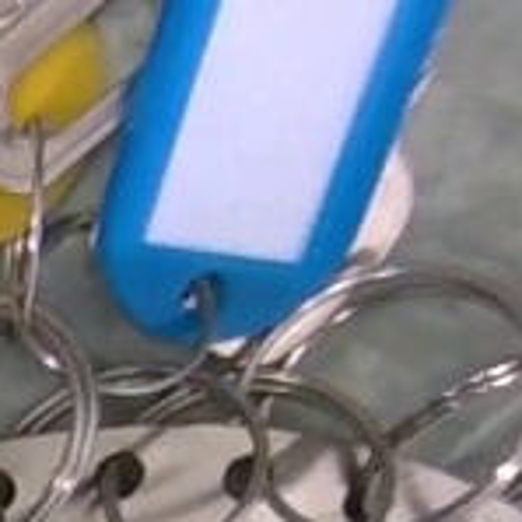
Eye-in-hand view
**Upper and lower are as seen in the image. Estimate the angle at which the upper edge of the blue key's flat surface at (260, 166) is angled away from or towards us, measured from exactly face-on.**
towards by 8°

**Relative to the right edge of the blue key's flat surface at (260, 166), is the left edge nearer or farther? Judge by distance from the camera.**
nearer

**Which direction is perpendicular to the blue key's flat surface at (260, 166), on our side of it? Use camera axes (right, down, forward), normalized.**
x=0.44, y=0.17, z=-0.88

